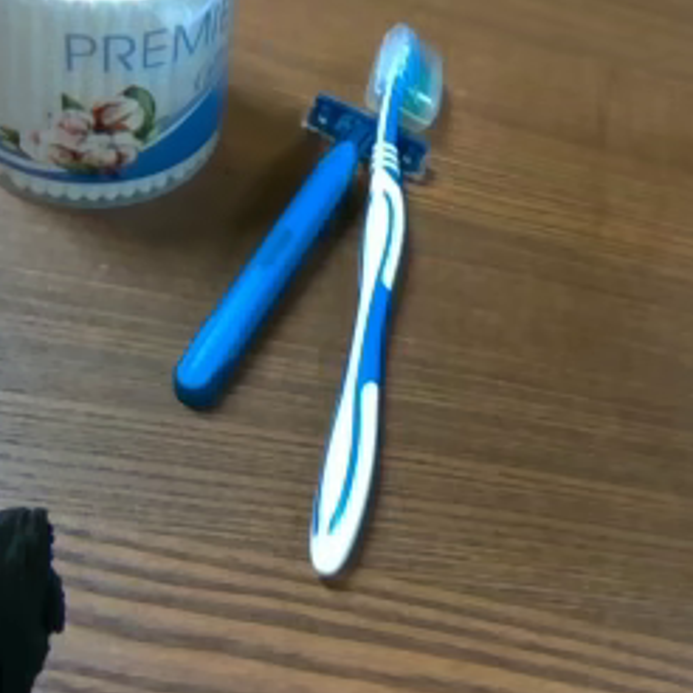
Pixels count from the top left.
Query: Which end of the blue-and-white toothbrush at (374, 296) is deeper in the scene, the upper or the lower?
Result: The upper end
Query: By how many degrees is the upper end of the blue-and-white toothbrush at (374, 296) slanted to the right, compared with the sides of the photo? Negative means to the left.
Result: 8
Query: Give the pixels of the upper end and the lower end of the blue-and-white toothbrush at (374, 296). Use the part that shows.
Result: (414, 28) and (333, 577)
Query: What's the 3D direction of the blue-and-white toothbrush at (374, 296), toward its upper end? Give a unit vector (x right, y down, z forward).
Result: (0.13, -0.86, 0.49)
